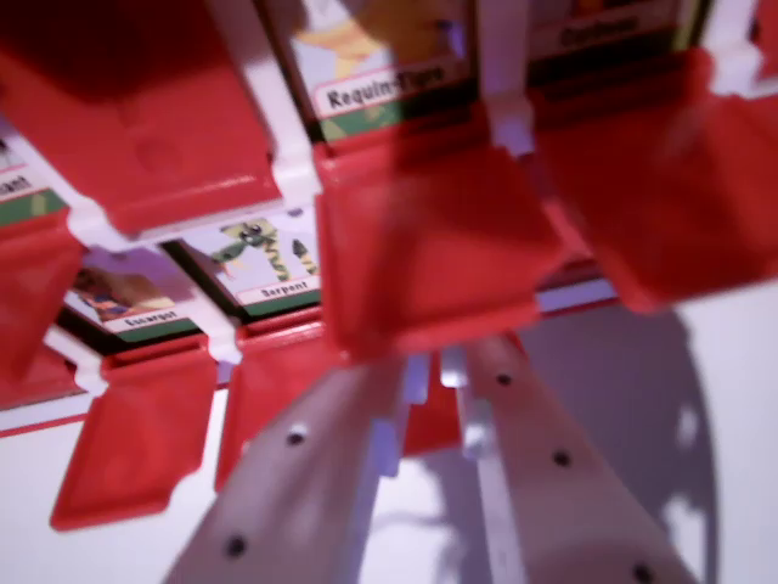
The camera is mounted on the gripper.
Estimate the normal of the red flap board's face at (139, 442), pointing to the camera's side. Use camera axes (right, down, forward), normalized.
(-0.13, -0.66, -0.74)
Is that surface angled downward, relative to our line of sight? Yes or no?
no
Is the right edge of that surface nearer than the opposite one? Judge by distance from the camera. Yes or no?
yes
